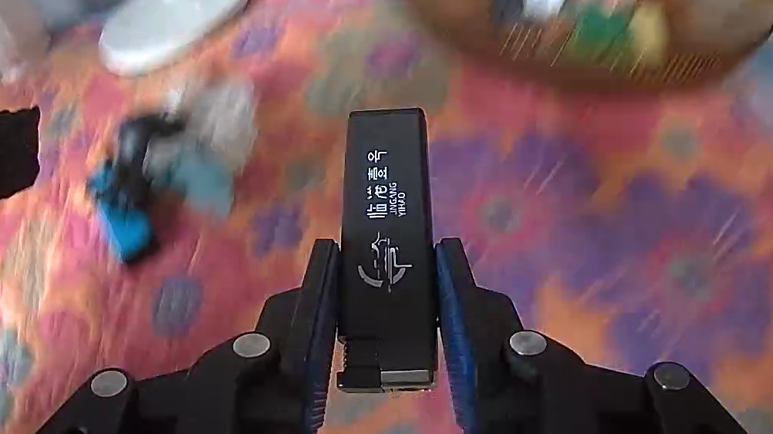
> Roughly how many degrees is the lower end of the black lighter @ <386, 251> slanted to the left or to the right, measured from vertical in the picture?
0 degrees.
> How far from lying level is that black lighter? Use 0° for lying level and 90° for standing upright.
13 degrees.
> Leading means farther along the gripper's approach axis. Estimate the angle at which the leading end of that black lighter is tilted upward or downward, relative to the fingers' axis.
Up by 42 degrees.
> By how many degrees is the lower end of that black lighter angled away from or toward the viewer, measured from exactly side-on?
Toward by 20 degrees.
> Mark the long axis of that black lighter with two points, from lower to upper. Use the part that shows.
<386, 392> and <386, 108>
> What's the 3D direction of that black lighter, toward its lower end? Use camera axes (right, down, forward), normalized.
x=0.00, y=0.92, z=-0.39
